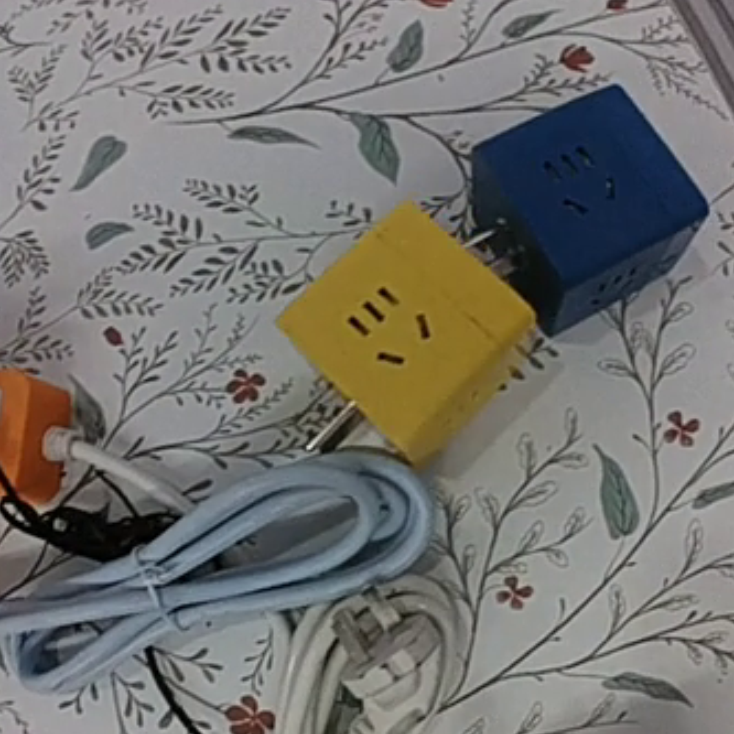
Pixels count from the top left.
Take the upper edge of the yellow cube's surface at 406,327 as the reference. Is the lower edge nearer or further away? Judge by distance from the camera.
nearer

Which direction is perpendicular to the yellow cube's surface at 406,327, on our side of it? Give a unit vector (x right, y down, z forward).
[-0.13, -0.25, -0.96]

